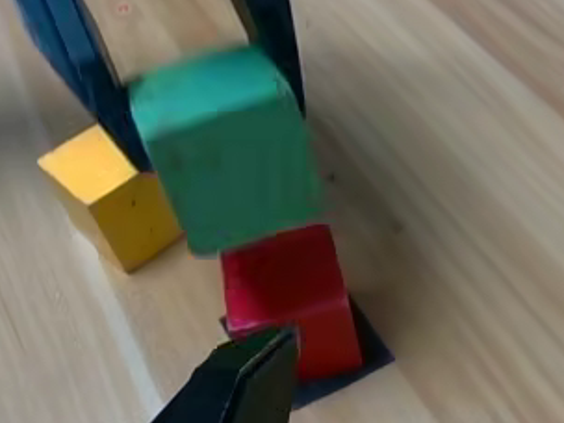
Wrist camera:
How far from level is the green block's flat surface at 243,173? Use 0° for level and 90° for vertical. 75°
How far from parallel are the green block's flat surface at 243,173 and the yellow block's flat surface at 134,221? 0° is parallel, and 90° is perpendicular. 24°
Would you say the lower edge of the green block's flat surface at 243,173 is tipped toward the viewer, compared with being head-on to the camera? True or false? false
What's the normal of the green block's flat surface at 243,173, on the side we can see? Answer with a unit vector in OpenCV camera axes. x=0.22, y=0.44, z=-0.87
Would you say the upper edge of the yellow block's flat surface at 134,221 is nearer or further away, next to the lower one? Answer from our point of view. nearer
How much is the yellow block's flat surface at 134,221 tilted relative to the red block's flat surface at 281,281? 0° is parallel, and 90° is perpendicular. 83°
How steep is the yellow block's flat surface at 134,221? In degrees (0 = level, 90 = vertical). 85°
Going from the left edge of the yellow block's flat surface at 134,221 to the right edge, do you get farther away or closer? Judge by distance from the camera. farther away
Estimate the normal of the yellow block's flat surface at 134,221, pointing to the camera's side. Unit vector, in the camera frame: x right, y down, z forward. x=0.60, y=0.41, z=-0.69
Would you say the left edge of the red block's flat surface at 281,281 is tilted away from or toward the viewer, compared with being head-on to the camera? away from the viewer
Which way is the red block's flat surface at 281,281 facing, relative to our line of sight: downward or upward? upward
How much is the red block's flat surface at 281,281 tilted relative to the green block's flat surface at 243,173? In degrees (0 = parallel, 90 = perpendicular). 73°
